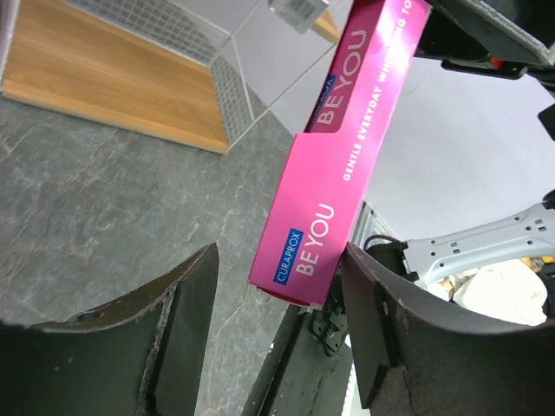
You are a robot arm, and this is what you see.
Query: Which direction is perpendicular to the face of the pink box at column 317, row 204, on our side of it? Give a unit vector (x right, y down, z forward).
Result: x=-0.09, y=0.01, z=-1.00
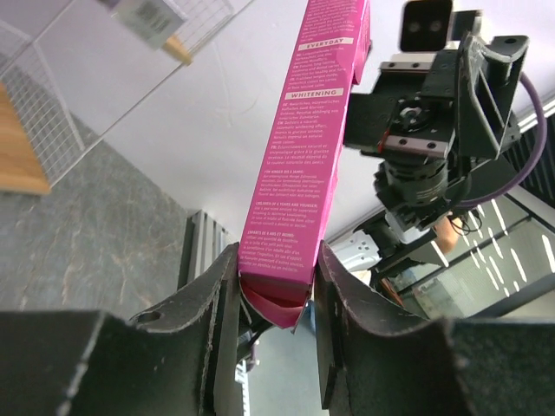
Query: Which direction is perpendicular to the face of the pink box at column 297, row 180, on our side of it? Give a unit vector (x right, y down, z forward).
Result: x=-0.34, y=-0.36, z=-0.87
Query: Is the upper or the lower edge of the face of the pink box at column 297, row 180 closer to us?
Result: lower
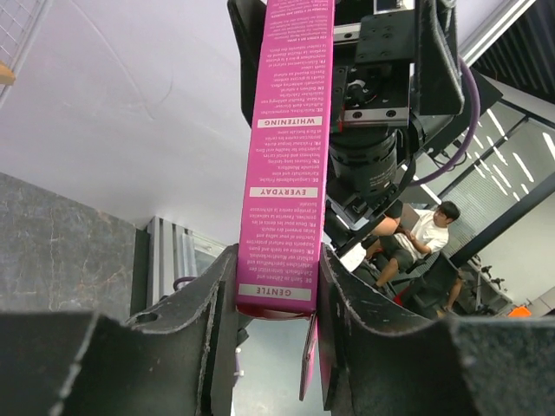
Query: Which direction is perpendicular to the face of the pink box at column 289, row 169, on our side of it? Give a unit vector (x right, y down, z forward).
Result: x=-0.22, y=-0.25, z=-0.94
